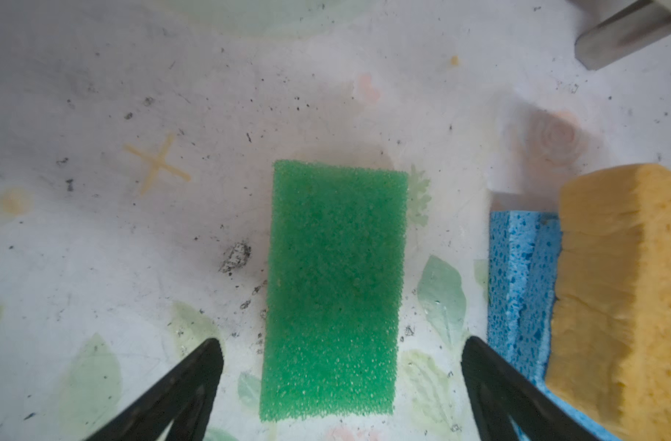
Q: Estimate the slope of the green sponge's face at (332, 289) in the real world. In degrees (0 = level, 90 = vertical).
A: 3 degrees
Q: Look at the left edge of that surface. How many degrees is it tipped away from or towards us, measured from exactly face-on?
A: 4 degrees towards
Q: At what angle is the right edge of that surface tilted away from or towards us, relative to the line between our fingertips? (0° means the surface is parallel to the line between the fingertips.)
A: 6 degrees away
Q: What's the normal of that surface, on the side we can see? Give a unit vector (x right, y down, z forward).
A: x=0.08, y=0.03, z=-1.00
